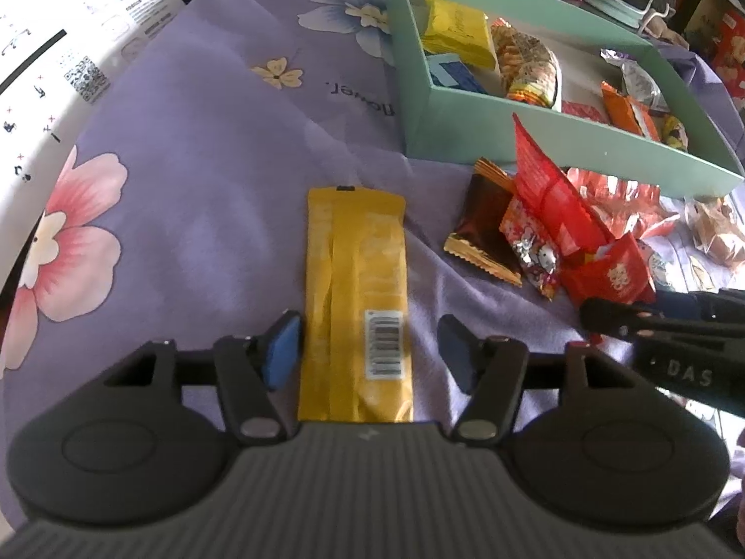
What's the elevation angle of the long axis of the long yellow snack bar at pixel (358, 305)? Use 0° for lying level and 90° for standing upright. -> 3 degrees
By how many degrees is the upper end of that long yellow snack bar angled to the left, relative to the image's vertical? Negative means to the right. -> 1
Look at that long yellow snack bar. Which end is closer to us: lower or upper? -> lower
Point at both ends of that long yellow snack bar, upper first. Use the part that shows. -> (356, 187) and (361, 422)
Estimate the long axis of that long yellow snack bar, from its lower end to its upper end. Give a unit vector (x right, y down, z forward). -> (-0.03, -0.91, 0.42)
